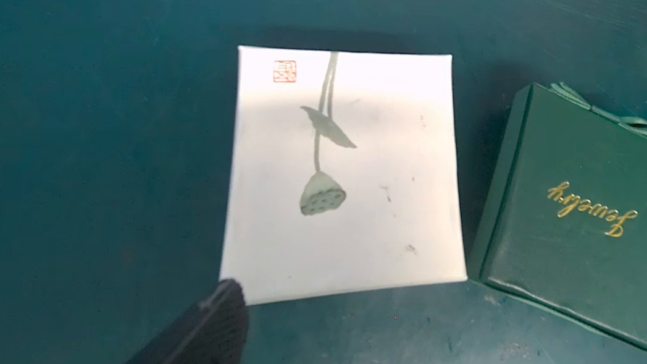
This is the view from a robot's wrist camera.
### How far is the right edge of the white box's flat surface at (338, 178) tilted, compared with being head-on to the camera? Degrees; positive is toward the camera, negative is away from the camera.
-2

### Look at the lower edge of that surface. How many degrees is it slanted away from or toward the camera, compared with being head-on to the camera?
Toward the camera by 3 deg

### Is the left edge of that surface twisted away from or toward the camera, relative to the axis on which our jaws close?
Toward the camera

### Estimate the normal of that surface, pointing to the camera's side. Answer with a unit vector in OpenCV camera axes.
x=0.01, y=-0.05, z=-1.00

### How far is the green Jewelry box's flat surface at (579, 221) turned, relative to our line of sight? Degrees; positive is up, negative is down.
0

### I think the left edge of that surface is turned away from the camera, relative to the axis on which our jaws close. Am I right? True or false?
False

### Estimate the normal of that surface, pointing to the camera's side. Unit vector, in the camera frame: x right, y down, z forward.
x=0.00, y=-0.05, z=-1.00

